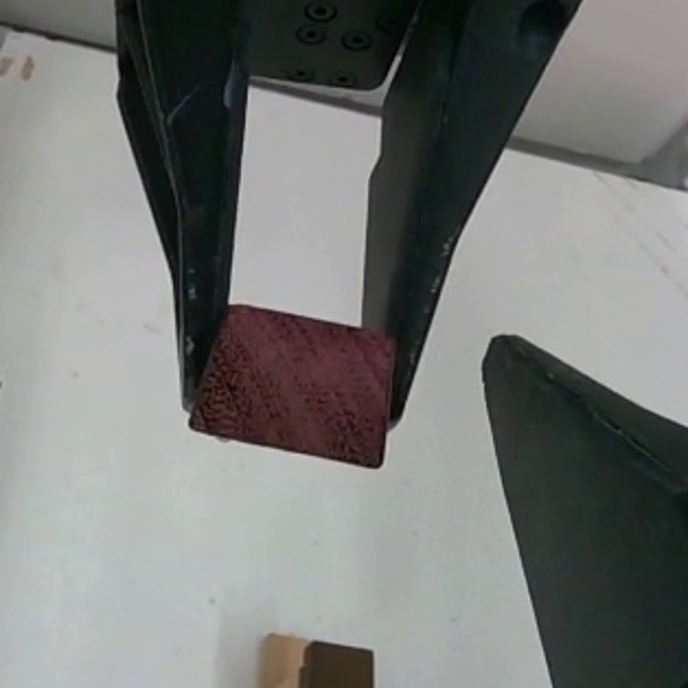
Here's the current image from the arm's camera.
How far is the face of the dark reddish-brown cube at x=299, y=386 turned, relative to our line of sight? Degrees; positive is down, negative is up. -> -38
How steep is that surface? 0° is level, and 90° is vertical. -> 12°
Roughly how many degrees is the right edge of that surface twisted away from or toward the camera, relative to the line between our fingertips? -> Away by 6°
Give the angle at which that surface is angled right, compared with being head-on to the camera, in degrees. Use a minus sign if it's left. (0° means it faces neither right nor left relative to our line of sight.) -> 8
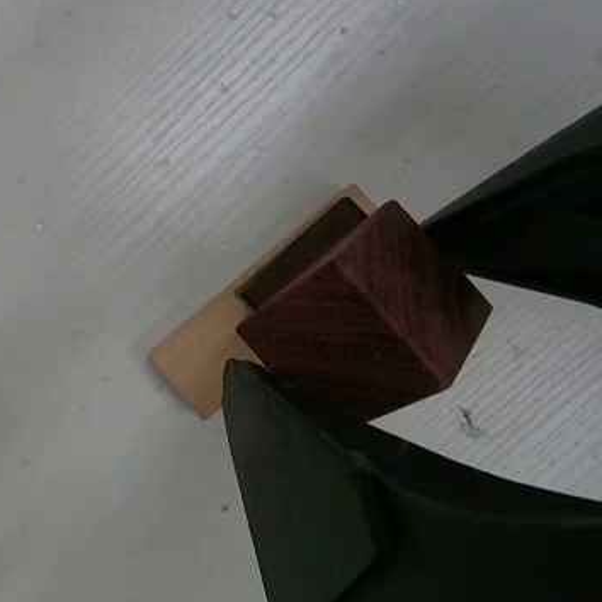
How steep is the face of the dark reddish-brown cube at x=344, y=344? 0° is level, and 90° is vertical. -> 42°
